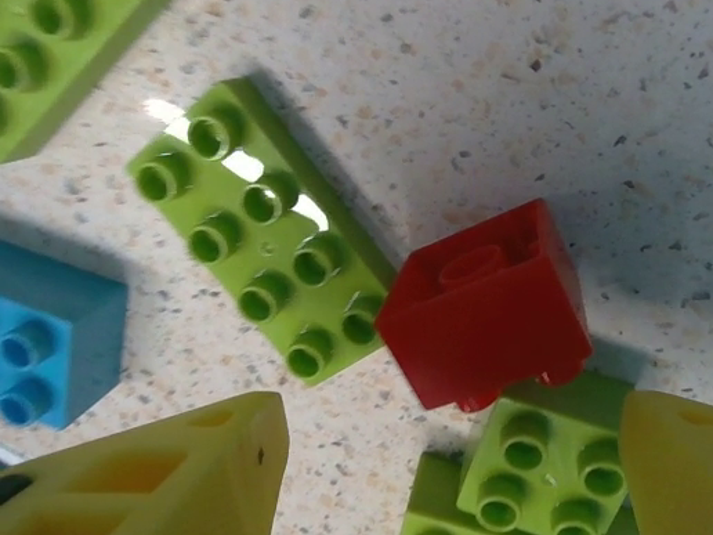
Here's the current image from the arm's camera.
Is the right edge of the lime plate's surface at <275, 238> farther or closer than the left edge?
Closer
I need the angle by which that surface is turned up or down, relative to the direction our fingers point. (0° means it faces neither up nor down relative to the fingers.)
9 deg up
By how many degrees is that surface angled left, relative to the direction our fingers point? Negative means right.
7
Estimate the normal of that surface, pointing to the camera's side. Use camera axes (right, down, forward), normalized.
[-0.27, 0.37, -0.89]
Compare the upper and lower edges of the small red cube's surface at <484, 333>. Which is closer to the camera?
Upper
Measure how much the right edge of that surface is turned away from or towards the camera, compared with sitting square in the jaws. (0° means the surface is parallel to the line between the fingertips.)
9 deg towards
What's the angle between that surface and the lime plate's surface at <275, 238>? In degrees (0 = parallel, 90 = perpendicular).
3 deg
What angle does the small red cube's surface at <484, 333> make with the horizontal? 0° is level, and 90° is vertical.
1 deg
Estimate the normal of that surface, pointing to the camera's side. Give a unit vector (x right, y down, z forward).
[-0.31, 0.38, -0.87]
